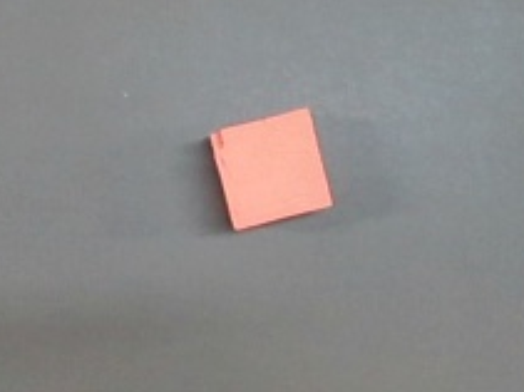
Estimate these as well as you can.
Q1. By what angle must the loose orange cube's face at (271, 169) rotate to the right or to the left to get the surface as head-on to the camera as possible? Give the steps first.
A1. Normal (right, down, forward): [0.04, 0.01, -1.00]
Result: Turn it 3° left.

